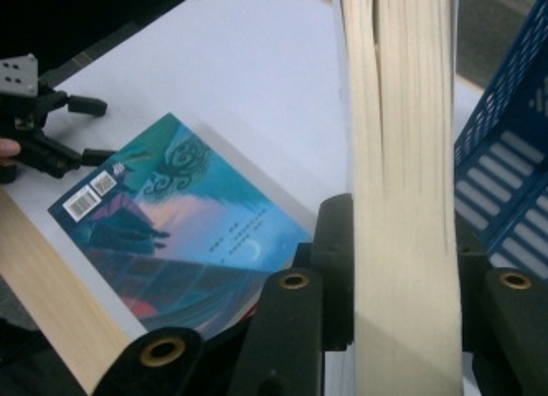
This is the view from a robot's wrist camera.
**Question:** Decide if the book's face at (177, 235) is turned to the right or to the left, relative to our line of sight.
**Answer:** left

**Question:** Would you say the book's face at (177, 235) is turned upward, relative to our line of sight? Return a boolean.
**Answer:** true

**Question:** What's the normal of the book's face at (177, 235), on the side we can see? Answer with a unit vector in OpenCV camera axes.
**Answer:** [-0.24, -0.39, -0.89]

